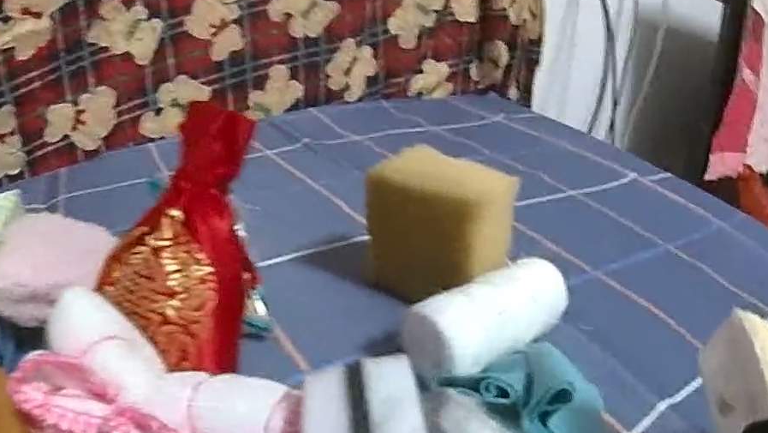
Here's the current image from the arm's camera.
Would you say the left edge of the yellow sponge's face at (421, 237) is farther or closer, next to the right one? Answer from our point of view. Farther
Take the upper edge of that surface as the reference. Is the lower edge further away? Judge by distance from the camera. Yes
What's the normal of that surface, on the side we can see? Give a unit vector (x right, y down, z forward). [-0.53, 0.37, -0.76]
